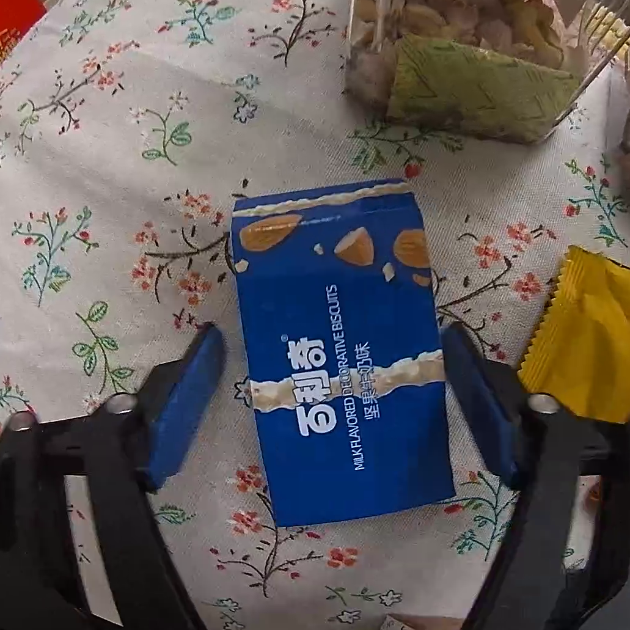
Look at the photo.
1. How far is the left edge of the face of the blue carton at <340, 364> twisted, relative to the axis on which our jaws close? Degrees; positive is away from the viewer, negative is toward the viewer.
1
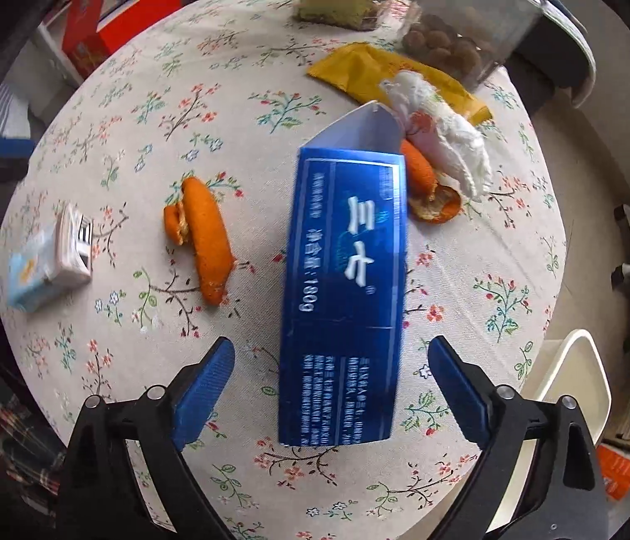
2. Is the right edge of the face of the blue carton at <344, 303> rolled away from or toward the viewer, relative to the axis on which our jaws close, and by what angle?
4 degrees away from the viewer
